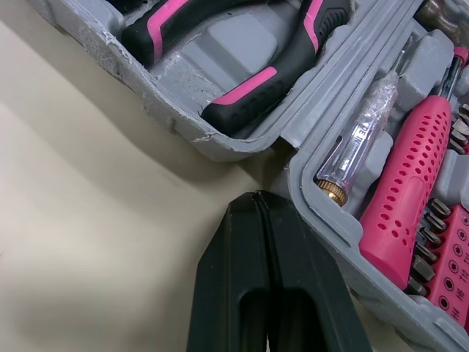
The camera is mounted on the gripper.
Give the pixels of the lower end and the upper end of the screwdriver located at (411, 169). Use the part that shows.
(370, 275) and (460, 47)
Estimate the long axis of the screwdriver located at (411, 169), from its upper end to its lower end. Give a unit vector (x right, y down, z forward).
(-0.56, 0.68, -0.47)
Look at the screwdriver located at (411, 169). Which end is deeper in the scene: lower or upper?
Upper
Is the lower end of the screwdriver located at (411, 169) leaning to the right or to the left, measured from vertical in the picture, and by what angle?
Left by 22 deg
